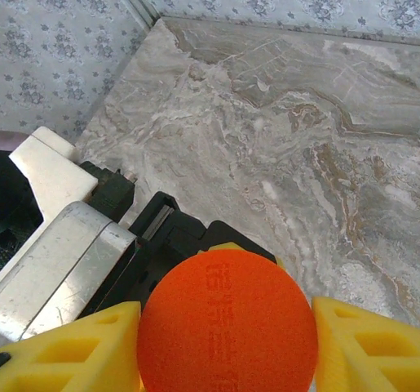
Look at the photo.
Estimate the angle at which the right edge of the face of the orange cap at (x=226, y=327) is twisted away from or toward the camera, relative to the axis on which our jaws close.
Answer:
0 degrees
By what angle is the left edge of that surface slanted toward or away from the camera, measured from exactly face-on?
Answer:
0 degrees
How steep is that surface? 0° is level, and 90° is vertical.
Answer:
23 degrees
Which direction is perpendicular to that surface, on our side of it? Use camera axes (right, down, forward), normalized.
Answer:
x=-0.05, y=-0.40, z=-0.92
